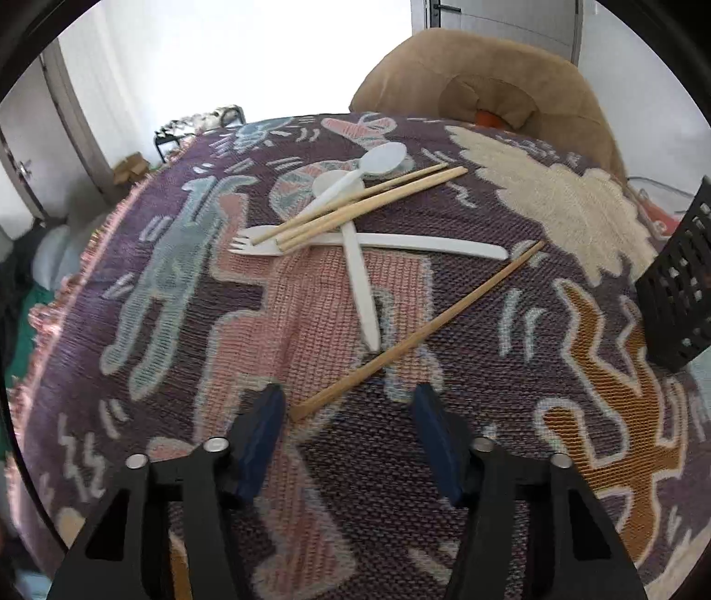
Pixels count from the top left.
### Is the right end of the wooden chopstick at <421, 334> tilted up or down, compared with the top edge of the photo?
up

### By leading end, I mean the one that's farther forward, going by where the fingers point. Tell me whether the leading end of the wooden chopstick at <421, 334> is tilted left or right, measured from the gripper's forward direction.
right

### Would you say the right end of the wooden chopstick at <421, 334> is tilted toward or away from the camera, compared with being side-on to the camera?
away from the camera

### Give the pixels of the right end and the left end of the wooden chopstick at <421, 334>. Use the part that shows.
<543, 241> and <291, 418>

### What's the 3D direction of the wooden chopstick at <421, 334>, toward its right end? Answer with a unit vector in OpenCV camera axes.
[0.83, -0.49, 0.27]

